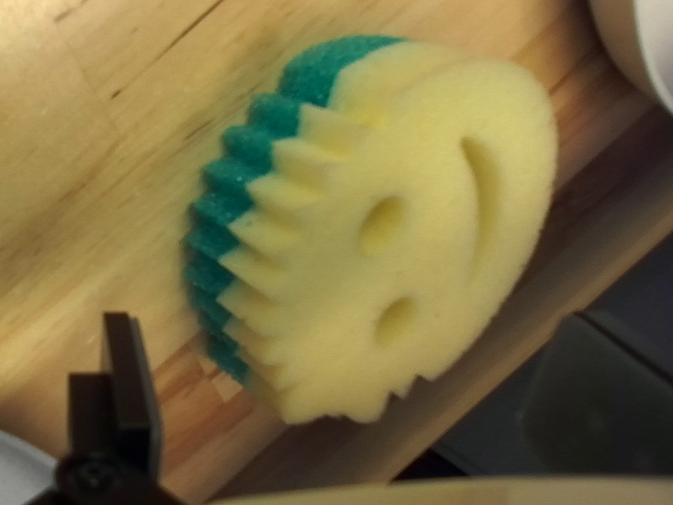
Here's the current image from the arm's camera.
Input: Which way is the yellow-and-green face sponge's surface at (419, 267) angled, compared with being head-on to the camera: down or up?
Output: down
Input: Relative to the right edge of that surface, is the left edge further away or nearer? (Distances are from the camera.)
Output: nearer
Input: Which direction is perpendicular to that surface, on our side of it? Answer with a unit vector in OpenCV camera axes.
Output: [0.68, 0.37, -0.63]
